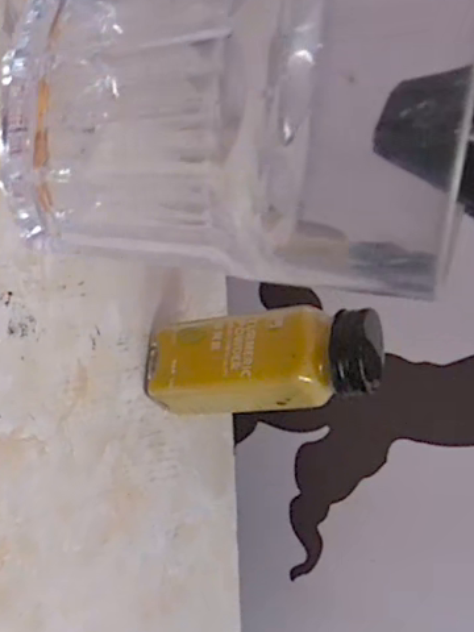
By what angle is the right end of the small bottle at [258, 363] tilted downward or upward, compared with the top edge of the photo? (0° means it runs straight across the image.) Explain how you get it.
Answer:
Ends: right [383, 350]; left [146, 375]
Result: 6° up.
